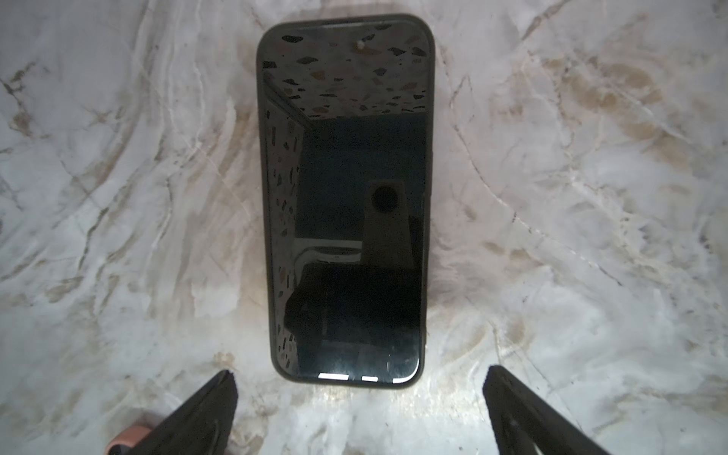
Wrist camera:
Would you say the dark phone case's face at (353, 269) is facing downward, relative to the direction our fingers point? No
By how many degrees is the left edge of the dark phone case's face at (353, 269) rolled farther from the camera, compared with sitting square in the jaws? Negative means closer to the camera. 3
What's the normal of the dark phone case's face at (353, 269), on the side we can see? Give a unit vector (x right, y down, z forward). [-0.02, 0.03, -1.00]
